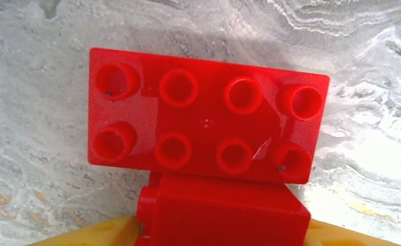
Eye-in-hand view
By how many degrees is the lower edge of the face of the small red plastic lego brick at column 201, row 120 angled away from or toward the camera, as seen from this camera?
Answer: away by 7 deg
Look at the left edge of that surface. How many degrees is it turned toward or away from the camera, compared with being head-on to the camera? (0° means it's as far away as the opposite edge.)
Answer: toward by 2 deg
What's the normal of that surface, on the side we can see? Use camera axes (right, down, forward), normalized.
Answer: x=0.04, y=0.14, z=-0.99
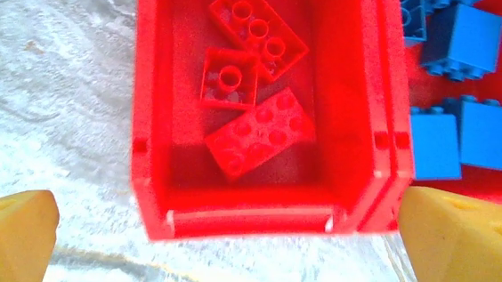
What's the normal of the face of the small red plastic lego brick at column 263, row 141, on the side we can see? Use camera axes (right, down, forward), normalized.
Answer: x=0.12, y=-0.07, z=-0.99
